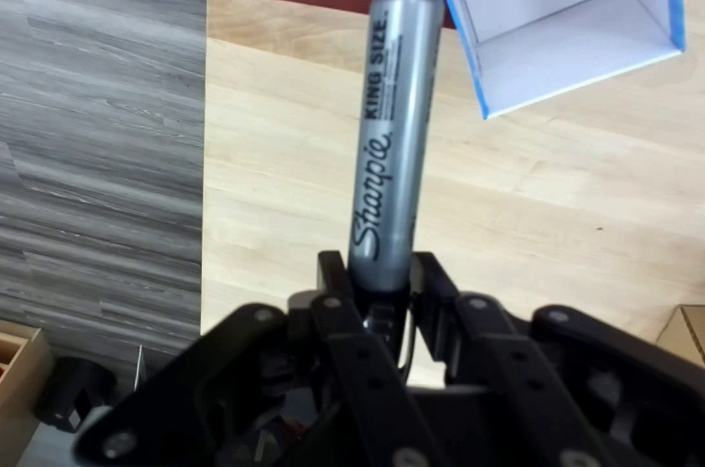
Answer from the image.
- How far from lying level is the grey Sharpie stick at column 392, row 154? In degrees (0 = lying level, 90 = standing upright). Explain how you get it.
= Ends: upper column 408, row 0; lower column 377, row 292
Axis, lower to upper (right, down, forward): x=0.08, y=-0.95, z=-0.30
Up: x=-0.12, y=0.69, z=-0.71
Result: 27 degrees.
